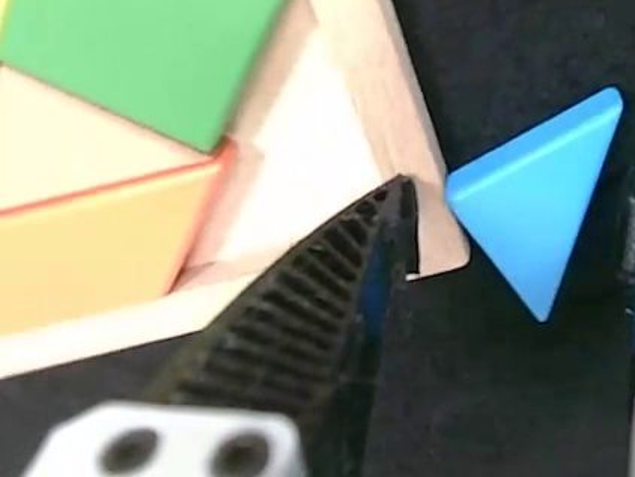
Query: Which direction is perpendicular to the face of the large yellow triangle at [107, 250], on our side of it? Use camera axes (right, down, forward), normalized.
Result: (-0.20, 0.63, -0.75)
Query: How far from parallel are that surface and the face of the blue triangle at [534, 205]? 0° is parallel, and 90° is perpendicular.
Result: 4 degrees
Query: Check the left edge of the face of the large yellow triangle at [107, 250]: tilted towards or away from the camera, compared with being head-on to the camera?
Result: Away
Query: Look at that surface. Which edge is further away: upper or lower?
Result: Lower
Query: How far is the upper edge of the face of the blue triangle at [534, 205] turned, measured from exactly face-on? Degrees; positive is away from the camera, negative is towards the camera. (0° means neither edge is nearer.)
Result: -33
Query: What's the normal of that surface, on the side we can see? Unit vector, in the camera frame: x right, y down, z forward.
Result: (-0.20, 0.58, -0.79)
